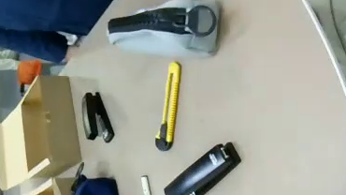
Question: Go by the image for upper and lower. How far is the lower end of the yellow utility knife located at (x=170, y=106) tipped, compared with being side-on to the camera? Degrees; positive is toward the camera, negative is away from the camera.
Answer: -4

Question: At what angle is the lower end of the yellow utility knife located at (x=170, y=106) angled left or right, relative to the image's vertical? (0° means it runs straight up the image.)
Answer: 8 deg left

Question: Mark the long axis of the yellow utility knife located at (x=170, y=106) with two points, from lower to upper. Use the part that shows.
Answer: (x=163, y=150) and (x=175, y=62)

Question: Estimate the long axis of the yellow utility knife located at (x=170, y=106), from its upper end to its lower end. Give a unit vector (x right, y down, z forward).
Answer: (-0.14, 0.99, 0.04)

